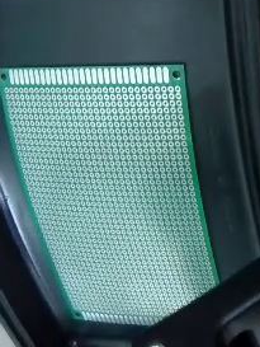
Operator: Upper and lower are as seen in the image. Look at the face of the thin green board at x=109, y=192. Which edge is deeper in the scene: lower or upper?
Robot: the lower edge
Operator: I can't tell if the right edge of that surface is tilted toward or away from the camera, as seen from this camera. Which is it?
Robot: toward the camera
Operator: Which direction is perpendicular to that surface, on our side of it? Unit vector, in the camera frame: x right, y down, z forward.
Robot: x=-0.27, y=0.47, z=-0.84
